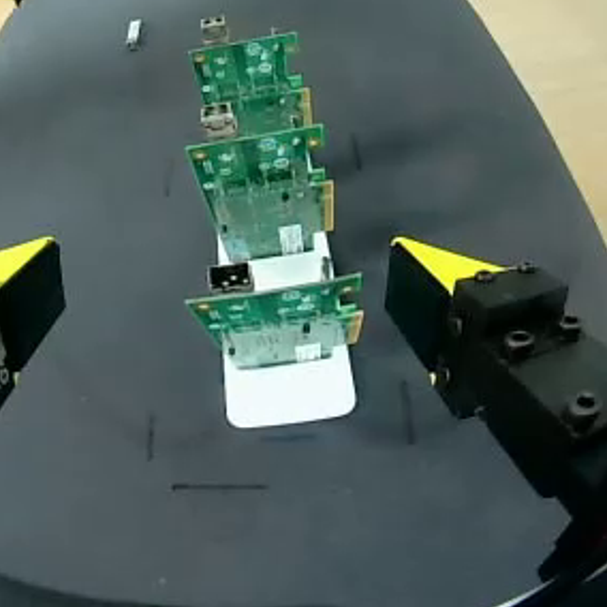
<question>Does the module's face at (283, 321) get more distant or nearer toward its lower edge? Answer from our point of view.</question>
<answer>More distant.</answer>
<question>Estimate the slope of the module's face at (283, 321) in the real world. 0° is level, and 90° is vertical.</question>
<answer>90°.</answer>
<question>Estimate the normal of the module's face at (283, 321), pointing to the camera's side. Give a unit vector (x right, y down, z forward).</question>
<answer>(0.15, 0.92, -0.35)</answer>
